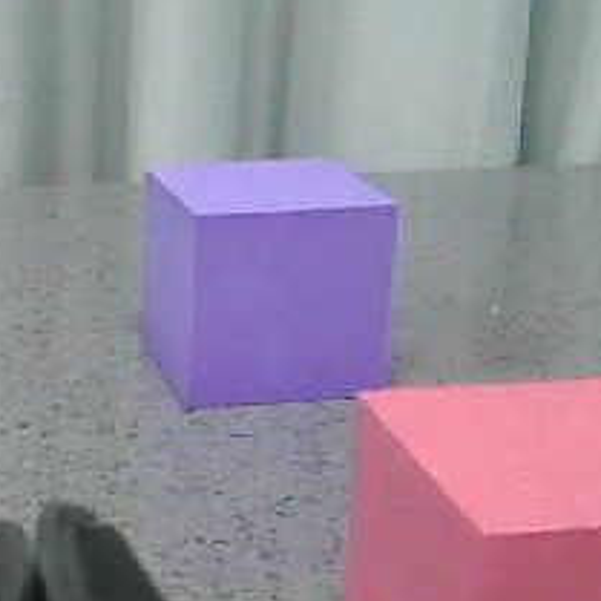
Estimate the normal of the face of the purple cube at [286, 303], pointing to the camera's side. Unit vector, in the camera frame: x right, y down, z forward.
[0.32, 0.34, -0.88]
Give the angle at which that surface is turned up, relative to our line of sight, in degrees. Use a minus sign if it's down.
-21
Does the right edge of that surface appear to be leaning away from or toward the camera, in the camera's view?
Away
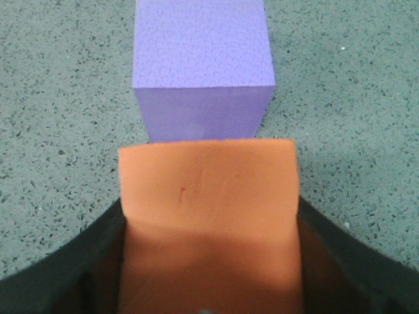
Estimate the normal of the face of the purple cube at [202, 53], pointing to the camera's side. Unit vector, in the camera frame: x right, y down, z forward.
[0.02, -0.37, -0.93]
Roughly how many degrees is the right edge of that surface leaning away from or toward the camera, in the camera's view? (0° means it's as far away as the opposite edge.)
0°
